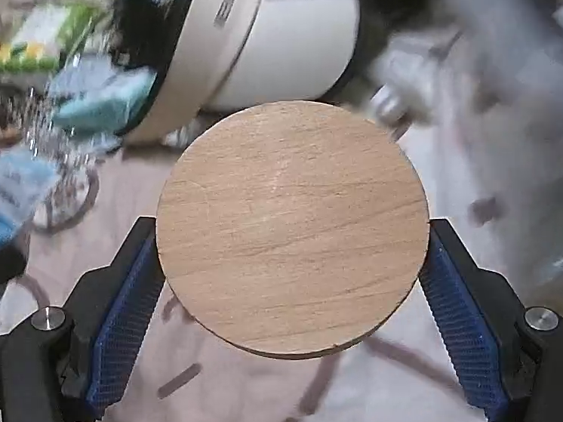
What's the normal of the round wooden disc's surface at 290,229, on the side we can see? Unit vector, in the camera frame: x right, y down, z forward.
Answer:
[-0.07, -0.31, -0.95]
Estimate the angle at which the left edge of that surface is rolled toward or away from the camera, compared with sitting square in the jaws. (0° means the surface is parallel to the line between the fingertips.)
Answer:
3° away from the camera
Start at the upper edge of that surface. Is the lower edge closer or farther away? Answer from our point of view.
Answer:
closer
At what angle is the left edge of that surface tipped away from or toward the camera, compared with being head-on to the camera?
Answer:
3° away from the camera
